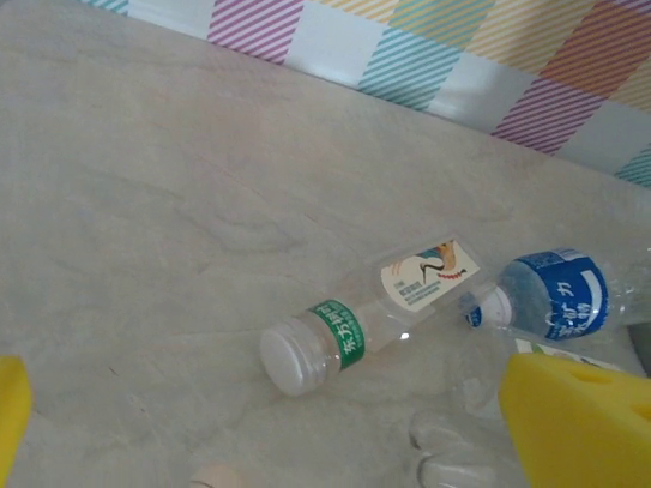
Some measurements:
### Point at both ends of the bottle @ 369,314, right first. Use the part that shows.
471,251 and 268,375

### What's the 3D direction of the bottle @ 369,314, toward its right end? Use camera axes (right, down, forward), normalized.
(0.78, -0.39, 0.49)

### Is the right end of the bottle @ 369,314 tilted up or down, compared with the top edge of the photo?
Up

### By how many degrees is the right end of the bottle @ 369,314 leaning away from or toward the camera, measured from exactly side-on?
32° away from the camera

